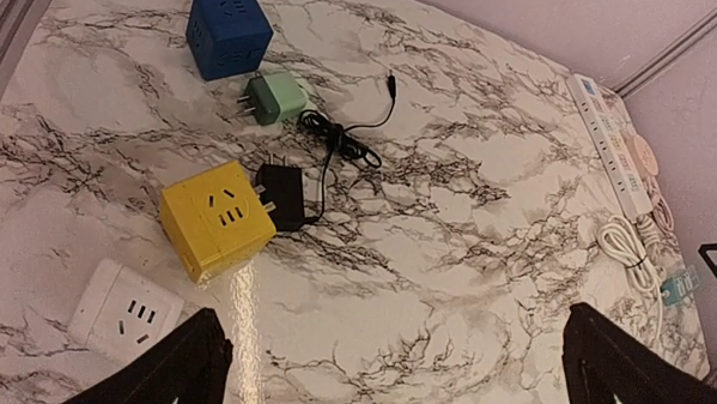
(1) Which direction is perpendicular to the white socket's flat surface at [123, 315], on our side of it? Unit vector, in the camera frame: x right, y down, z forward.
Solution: (0.45, -0.37, -0.82)
